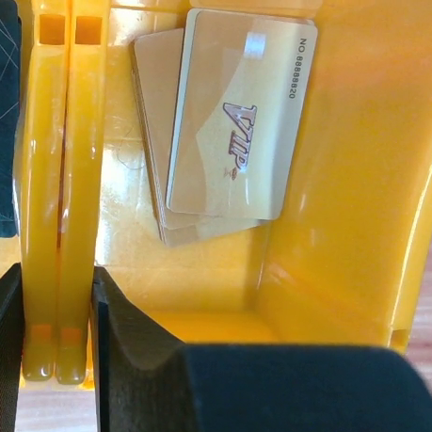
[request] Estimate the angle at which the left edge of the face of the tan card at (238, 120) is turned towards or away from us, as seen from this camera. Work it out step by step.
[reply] Normal (right, down, forward): (0.38, 0.23, -0.90)
Result: 25 degrees towards
